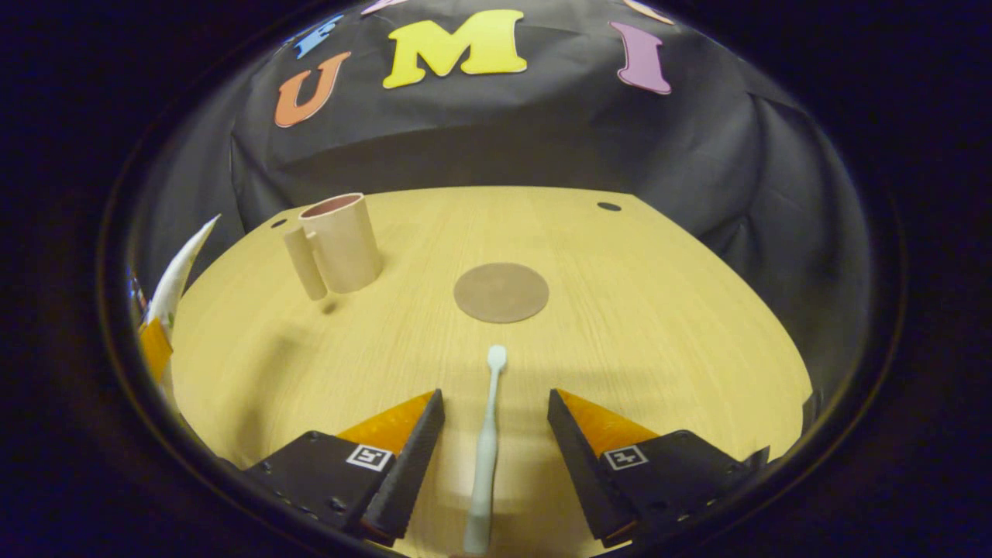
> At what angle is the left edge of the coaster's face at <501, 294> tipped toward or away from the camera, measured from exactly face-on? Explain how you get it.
Normal (right, down, forward): (0.01, -0.80, -0.60)
Result: Toward by 2°.
